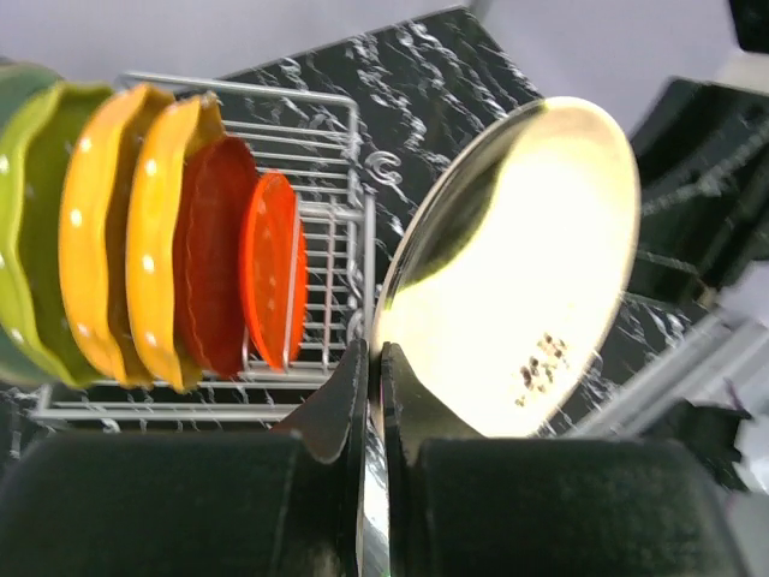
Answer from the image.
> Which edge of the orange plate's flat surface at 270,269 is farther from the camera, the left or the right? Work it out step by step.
Normal (right, down, forward): x=0.99, y=-0.02, z=-0.14
Result: right
